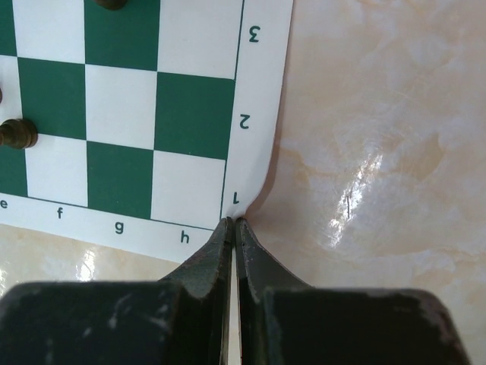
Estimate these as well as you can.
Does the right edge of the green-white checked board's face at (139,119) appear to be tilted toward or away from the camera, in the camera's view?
Toward the camera.
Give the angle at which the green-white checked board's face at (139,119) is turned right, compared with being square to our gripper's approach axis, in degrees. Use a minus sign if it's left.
-13
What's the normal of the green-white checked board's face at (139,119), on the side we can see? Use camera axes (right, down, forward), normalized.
x=-0.17, y=0.23, z=-0.96
